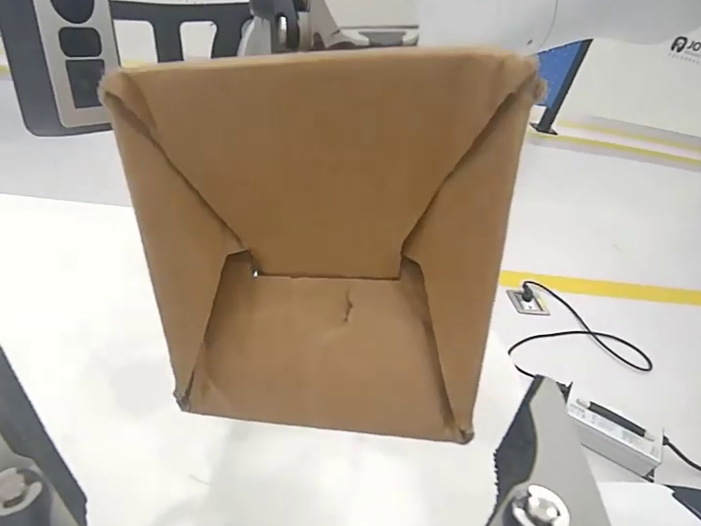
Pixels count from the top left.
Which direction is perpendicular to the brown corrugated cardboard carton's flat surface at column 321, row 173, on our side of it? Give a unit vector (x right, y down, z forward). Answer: (-0.10, 0.65, -0.75)
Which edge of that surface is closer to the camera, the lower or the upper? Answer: upper
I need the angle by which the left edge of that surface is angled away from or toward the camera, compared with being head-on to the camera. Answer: away by 9°
